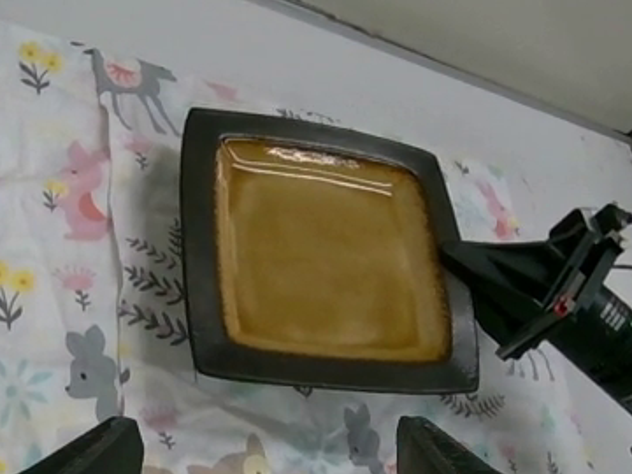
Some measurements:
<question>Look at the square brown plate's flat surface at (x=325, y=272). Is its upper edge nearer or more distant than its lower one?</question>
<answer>more distant</answer>
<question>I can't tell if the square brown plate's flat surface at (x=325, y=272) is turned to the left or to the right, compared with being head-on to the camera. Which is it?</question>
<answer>right</answer>
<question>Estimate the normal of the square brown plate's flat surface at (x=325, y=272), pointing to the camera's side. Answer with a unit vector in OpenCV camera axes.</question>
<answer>(0.38, -0.53, -0.75)</answer>
